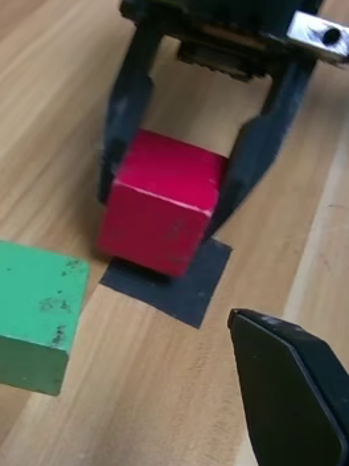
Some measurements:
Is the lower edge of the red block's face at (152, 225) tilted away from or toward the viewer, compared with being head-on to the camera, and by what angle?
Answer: 40° away
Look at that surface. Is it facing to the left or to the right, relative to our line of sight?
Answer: Left
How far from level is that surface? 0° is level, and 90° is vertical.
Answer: 87°
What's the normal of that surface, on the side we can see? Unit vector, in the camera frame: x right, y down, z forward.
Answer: (-0.26, 0.63, -0.73)
